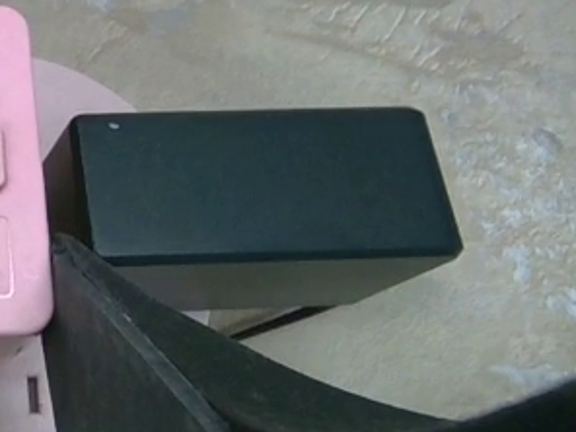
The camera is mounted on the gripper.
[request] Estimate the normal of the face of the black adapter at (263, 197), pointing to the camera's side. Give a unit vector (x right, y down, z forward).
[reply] (0.38, -0.26, -0.89)
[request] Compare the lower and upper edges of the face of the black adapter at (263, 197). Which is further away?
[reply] Upper.
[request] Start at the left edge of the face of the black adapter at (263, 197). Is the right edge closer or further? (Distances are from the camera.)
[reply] Further.
